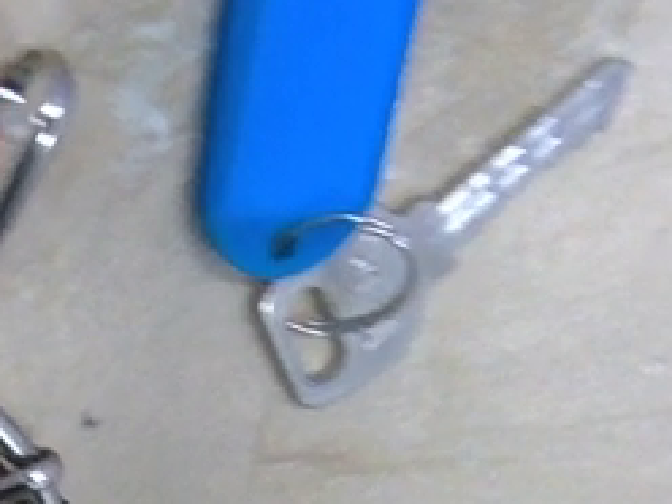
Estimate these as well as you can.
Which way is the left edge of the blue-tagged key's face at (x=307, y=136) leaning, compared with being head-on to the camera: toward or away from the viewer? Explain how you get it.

Normal (right, down, forward): [0.53, 0.28, -0.80]
Result: toward

